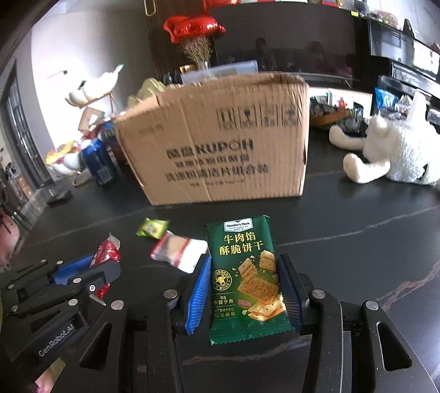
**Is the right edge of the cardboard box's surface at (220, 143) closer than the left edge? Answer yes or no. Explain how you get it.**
Normal (right, down, forward): [-0.12, 0.70, -0.70]
Result: yes

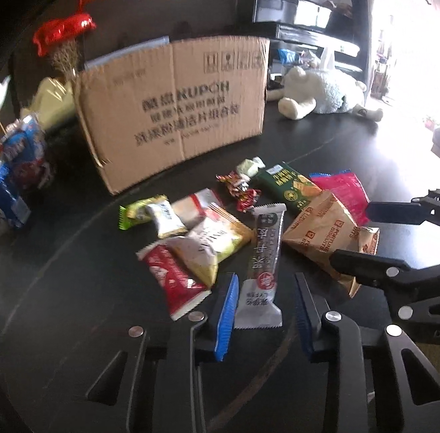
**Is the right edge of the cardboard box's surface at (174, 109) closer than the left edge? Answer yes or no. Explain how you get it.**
Normal (right, down, forward): [0.53, 0.65, -0.55]
Result: no

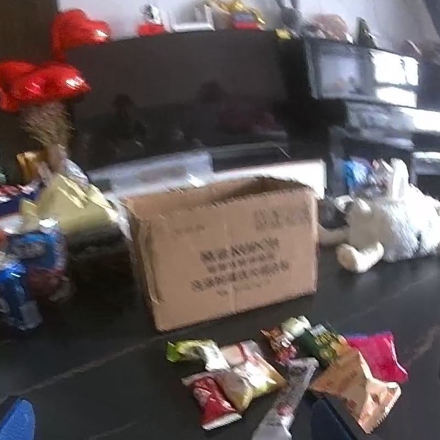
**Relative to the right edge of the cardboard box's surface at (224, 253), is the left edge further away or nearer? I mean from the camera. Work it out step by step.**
Normal (right, down, forward): [0.34, 0.28, -0.90]
Result: nearer

